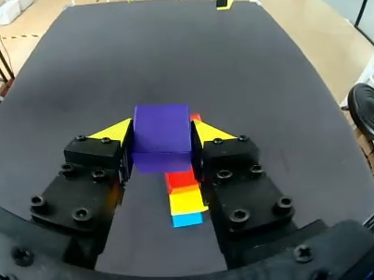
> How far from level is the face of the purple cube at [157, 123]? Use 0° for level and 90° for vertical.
6 degrees
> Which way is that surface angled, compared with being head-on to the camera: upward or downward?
Up
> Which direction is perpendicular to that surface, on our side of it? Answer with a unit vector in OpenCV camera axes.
x=0.04, y=-0.53, z=-0.85
